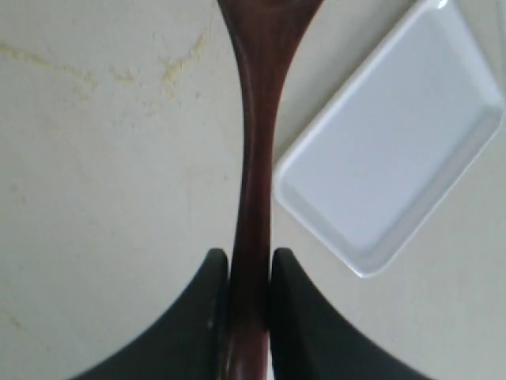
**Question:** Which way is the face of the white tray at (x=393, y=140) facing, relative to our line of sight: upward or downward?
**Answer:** Down

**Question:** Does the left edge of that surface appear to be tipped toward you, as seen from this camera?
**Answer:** Yes

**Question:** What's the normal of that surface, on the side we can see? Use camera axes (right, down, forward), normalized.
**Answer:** x=0.44, y=0.29, z=-0.85

